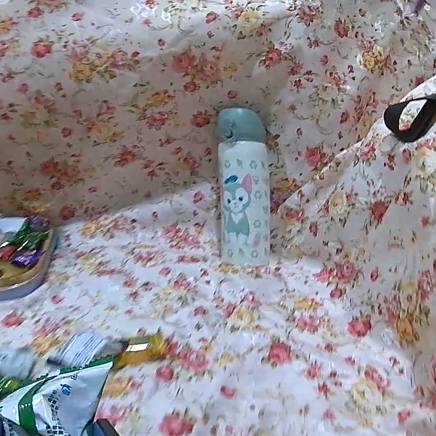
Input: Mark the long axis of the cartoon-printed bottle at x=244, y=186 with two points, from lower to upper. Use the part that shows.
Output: x=246, y=266 and x=236, y=107
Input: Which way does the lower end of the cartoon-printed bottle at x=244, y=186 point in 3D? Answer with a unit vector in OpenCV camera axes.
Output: (0.02, 1.00, 0.07)
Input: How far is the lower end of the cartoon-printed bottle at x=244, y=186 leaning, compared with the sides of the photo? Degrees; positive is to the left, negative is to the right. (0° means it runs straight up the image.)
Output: -4
